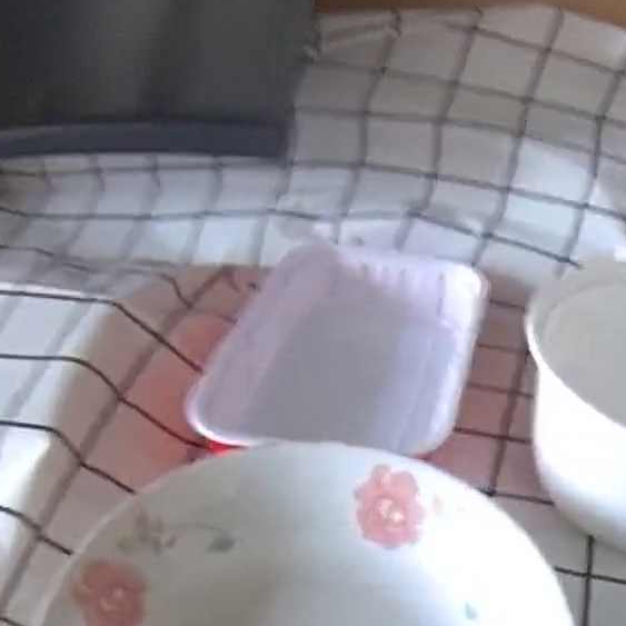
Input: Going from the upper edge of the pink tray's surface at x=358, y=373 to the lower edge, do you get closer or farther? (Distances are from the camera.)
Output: Closer.
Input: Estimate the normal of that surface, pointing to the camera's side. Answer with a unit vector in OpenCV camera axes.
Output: x=0.01, y=-0.84, z=-0.54
